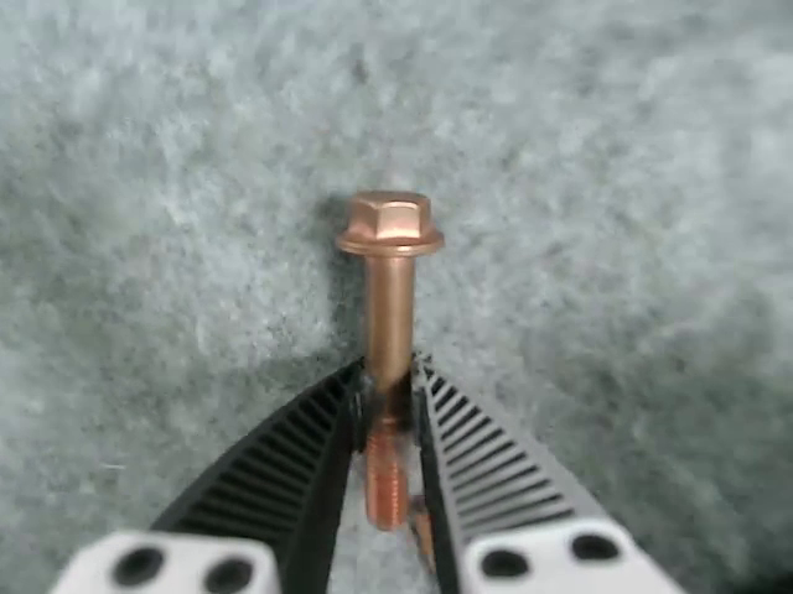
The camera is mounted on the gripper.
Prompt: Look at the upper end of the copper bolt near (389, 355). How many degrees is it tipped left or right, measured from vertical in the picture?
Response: 0°

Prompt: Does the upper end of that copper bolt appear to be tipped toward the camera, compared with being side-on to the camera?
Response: Yes

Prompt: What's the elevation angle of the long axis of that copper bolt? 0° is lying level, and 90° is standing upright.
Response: 6°

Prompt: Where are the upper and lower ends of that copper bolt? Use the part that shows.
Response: (390, 192) and (388, 529)

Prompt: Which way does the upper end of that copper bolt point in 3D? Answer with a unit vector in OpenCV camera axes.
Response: x=0.01, y=-0.92, z=-0.40

